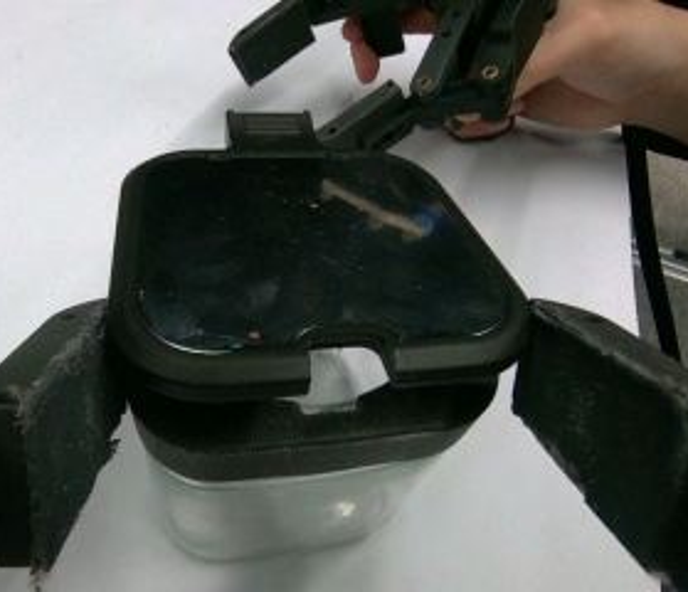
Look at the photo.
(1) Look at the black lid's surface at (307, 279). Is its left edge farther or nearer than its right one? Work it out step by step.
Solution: Normal (right, down, forward): x=0.15, y=-0.68, z=-0.71
Result: Nearer.
